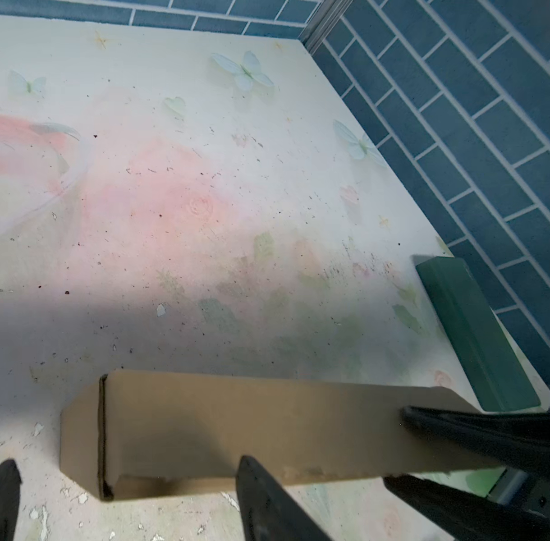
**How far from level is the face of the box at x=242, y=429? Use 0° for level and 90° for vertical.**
27 deg

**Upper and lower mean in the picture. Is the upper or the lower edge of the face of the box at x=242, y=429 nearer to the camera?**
lower

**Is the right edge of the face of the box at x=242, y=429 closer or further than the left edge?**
further

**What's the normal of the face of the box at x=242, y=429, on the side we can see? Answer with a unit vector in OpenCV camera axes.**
x=0.47, y=-0.79, z=-0.39

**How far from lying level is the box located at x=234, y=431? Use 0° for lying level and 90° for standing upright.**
2 deg

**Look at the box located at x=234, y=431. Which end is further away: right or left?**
right

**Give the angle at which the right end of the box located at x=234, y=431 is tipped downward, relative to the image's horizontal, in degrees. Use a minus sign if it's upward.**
0

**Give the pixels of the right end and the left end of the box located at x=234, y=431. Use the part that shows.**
x=485, y=430 and x=60, y=433

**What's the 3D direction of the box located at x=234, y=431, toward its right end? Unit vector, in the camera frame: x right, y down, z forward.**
x=0.77, y=0.12, z=0.63

